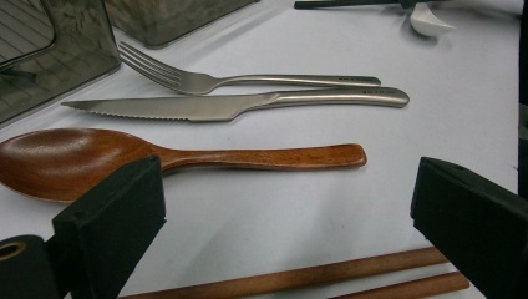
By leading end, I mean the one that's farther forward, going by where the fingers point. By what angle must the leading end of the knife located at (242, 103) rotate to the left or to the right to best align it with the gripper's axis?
turn it 74° to the left
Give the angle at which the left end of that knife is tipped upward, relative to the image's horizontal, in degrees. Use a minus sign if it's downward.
-4
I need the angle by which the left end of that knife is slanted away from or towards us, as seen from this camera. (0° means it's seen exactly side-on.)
16° towards us
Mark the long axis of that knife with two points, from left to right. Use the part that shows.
(63, 114) and (409, 92)
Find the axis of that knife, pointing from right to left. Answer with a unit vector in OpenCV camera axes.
x=-0.96, y=0.11, z=-0.26
